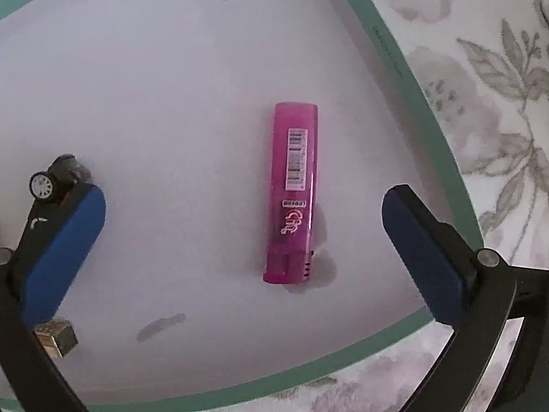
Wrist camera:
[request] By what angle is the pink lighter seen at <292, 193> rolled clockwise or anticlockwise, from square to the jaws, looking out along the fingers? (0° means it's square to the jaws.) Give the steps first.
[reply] Ends: upper <294, 102>; lower <286, 284>
Axis, lower to upper (right, down, forward): [0.05, -1.00, -0.07]
Fingers: [-0.09, -0.58, 0.81]
Result: Clockwise by 4°.
